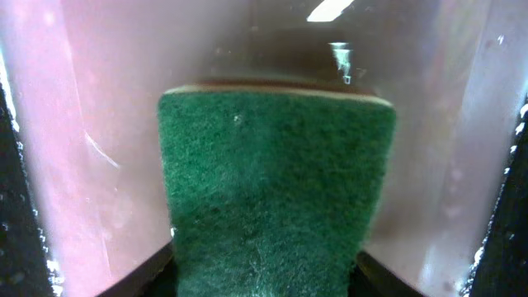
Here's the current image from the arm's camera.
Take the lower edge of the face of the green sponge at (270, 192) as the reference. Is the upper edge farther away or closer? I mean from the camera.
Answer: Closer.
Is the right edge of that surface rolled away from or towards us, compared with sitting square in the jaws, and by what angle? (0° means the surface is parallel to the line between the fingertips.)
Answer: 3 degrees towards us.
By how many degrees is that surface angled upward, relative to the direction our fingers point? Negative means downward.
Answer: 9
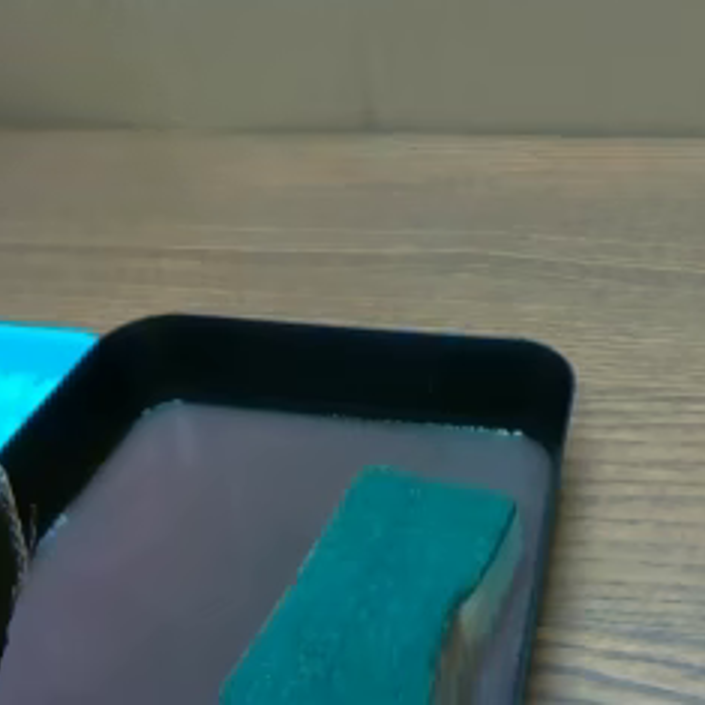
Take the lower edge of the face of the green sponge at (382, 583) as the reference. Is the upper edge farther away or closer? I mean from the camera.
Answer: Farther away.
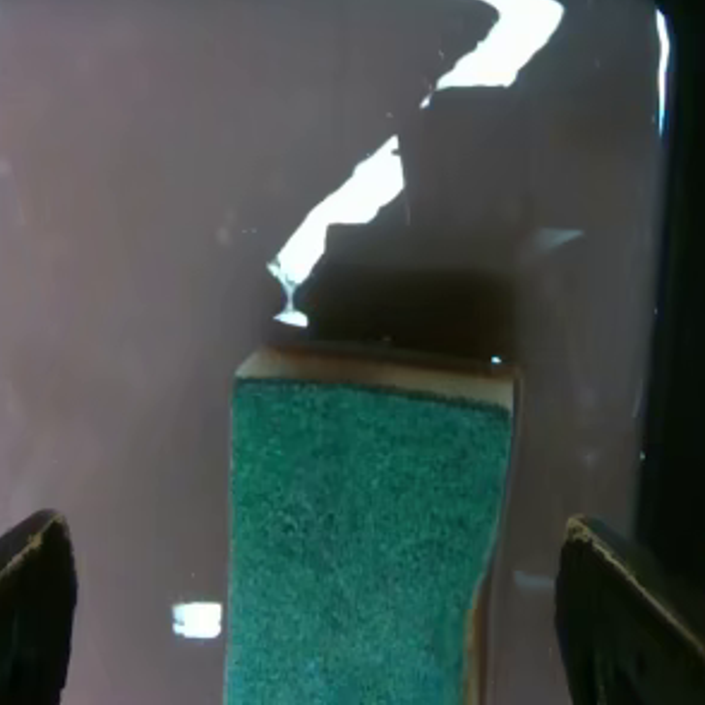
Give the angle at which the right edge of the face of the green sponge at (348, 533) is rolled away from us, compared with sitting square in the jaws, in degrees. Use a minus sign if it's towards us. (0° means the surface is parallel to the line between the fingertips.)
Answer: -9
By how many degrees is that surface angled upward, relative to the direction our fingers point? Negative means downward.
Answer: 16
